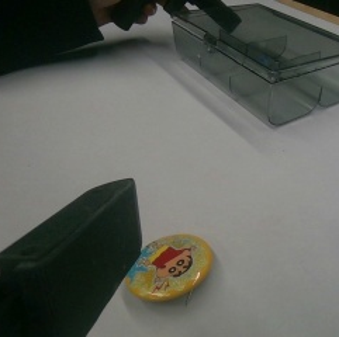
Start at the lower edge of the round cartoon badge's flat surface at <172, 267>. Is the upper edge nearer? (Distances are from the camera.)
no
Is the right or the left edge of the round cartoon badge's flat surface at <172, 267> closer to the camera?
right
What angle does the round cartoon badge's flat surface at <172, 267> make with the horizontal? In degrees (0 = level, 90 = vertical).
11 degrees
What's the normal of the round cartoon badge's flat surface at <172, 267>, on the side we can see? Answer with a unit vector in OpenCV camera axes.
x=-0.18, y=-0.85, z=-0.49
